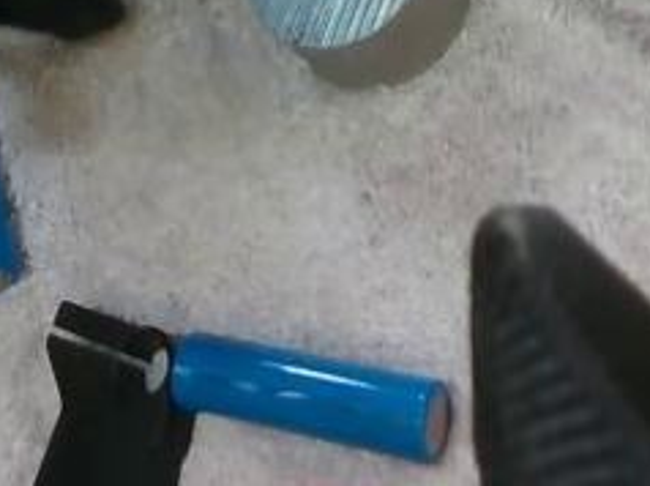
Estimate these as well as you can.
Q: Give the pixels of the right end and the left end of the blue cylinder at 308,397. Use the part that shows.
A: 448,429 and 172,366
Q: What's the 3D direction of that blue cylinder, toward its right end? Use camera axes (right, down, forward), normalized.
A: [0.89, 0.13, -0.44]
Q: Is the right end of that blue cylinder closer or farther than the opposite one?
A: closer
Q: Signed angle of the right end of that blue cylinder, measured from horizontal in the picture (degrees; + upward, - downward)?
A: -13
